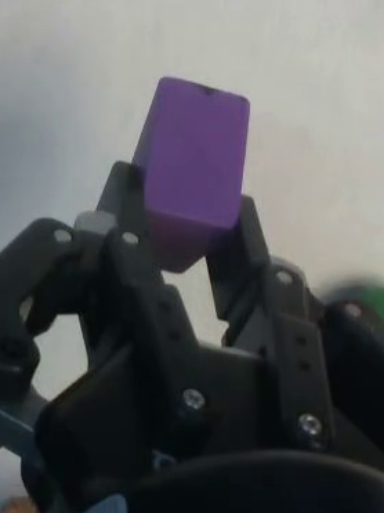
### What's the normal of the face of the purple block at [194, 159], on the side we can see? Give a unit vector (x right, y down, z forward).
[0.25, -0.45, -0.86]

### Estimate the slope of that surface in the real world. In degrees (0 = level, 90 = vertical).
52 degrees

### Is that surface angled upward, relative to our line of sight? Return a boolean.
true

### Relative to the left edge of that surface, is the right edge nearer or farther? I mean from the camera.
farther

